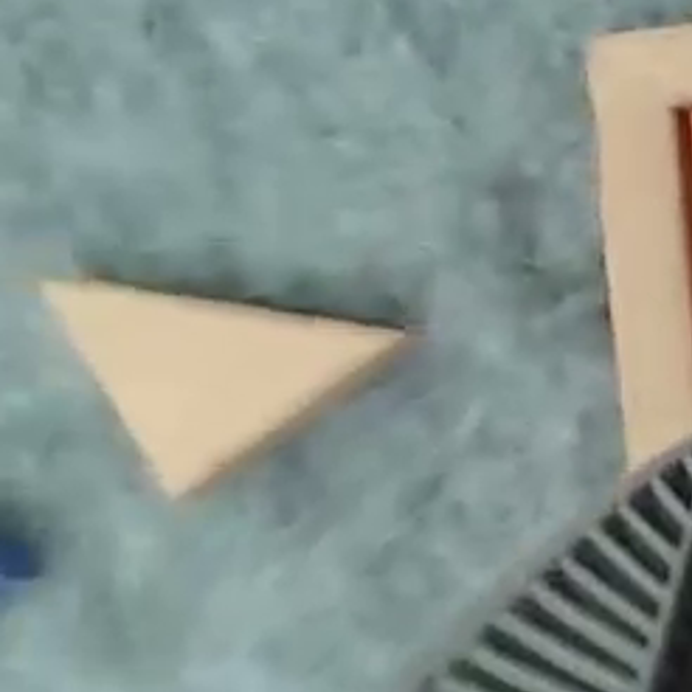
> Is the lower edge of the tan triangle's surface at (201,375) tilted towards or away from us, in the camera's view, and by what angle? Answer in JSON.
{"direction": "away", "degrees": 1}
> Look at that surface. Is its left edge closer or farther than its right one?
Farther.
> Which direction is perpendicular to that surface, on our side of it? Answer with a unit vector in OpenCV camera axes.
x=-0.41, y=-0.01, z=-0.91
